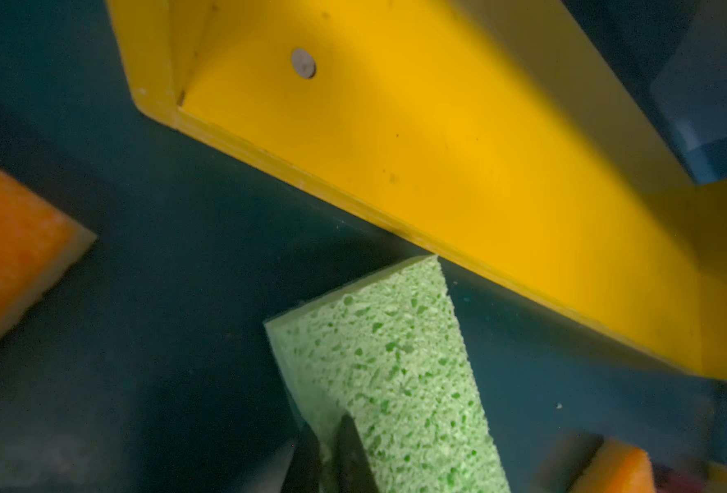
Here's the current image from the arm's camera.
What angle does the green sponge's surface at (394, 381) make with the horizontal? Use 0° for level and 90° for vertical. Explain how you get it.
Normal (right, down, forward): x=0.48, y=-0.19, z=-0.86
Up: x=0.56, y=-0.15, z=-0.82
Result: 6 degrees
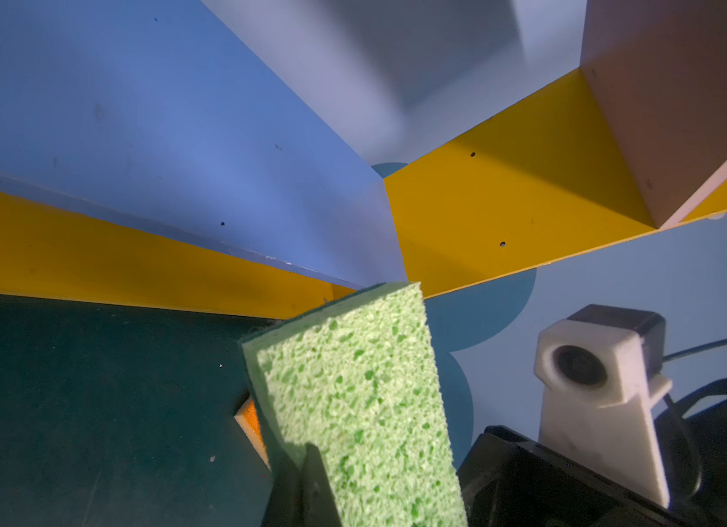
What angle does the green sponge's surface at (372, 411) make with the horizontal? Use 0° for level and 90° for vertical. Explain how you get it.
Normal (right, down, forward): x=0.64, y=-0.10, z=-0.76
Up: x=0.86, y=-0.32, z=-0.40
Result: 28 degrees
